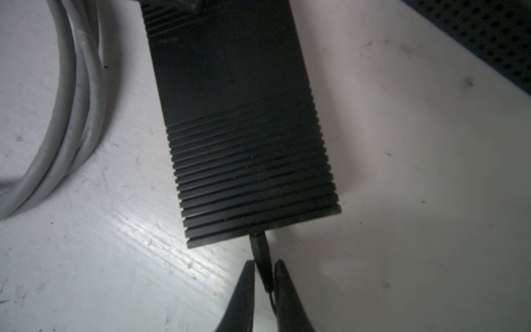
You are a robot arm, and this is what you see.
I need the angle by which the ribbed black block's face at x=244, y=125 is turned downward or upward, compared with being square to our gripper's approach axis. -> upward by 31 deg
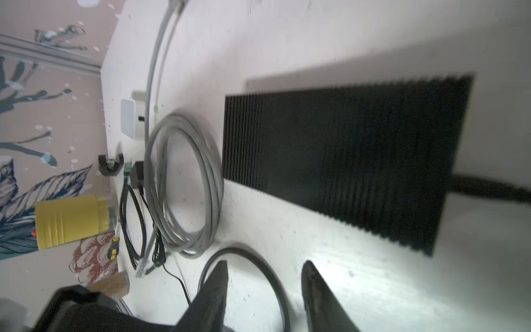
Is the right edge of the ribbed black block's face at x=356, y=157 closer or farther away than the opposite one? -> closer
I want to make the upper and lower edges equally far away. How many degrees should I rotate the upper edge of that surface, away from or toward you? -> turn it away from me by 2 deg
